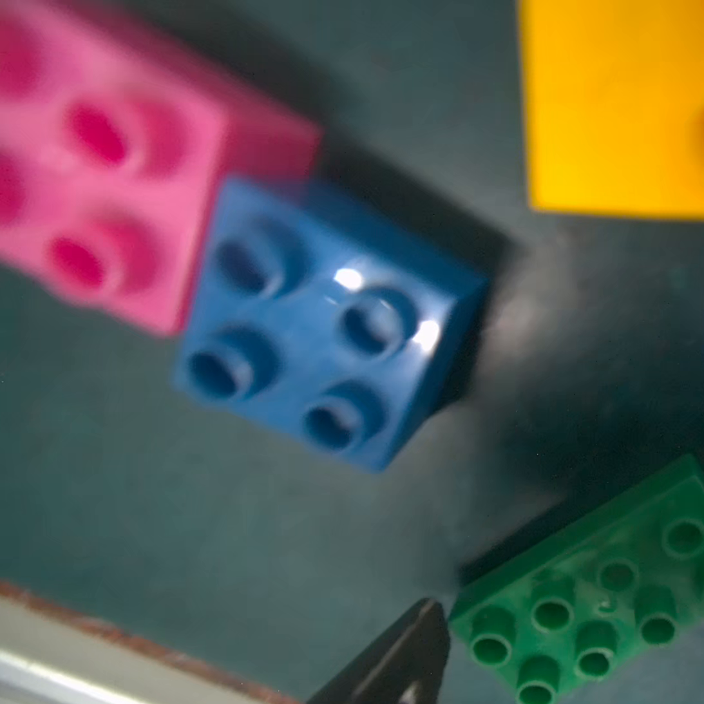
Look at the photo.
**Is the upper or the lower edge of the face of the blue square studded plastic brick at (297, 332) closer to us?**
the upper edge

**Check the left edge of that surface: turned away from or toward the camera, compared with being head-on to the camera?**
away from the camera

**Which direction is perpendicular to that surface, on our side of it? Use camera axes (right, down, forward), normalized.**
x=-0.43, y=0.29, z=-0.86

